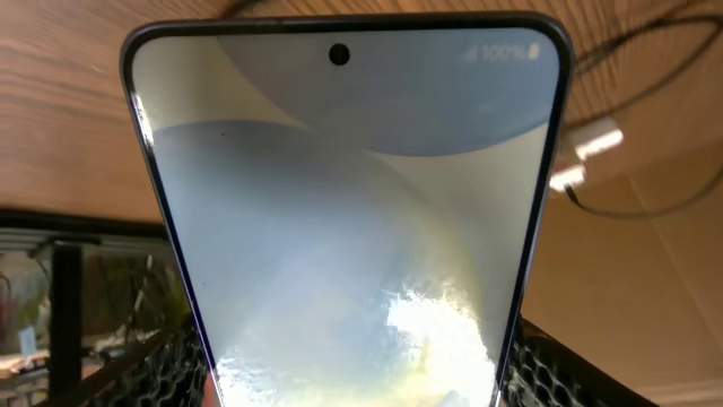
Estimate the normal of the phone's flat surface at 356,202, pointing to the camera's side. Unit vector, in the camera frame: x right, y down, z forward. [-0.04, 0.43, -0.90]
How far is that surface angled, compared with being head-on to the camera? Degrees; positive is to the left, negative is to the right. 3
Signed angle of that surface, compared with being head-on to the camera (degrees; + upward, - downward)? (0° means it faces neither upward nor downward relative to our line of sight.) -26
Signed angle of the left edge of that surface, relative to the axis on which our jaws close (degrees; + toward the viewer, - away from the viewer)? -2
